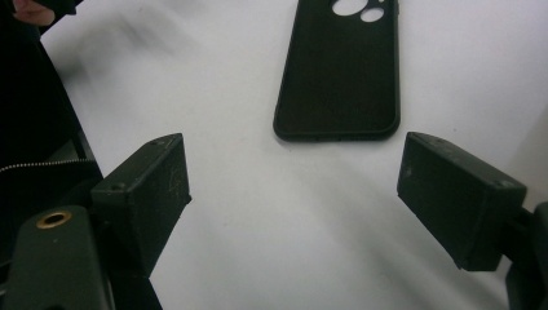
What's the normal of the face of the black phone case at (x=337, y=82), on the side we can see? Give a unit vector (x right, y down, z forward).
x=-0.33, y=-0.48, z=-0.81

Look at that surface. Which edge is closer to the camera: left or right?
right

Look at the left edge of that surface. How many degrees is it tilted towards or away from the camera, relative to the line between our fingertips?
20° away

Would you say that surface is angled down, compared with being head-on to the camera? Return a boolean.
false

